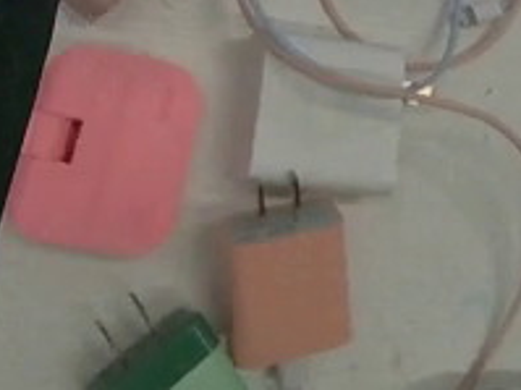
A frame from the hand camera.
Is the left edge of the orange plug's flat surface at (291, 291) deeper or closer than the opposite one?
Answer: Closer
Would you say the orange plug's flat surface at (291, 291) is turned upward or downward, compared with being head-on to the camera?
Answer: Downward
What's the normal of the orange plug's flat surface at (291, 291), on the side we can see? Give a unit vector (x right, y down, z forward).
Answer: x=0.29, y=0.19, z=-0.94
